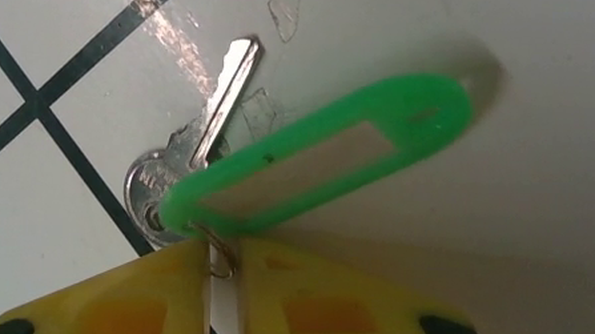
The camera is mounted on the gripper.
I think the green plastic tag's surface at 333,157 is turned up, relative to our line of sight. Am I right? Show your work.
Normal (right, down, forward): (-0.14, 0.50, -0.85)
Result: No.
